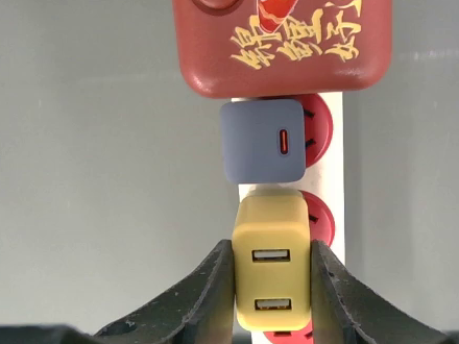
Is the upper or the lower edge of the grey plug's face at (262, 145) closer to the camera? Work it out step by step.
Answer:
Normal (right, down, forward): x=-0.16, y=0.26, z=-0.95
Result: upper
